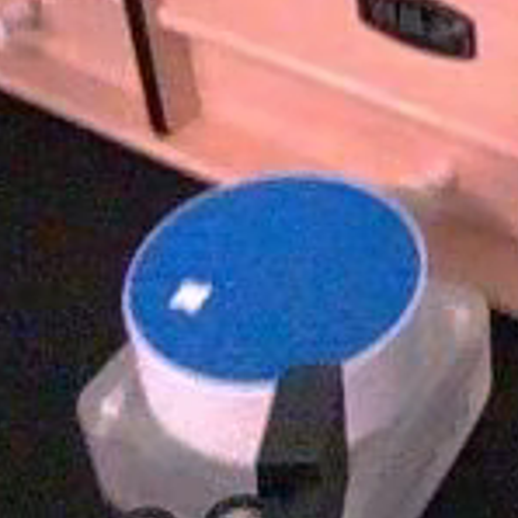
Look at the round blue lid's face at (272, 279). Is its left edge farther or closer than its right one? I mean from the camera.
farther
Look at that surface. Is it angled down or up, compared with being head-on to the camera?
up
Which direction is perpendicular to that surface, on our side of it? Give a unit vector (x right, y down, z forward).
(-0.12, -0.72, -0.69)
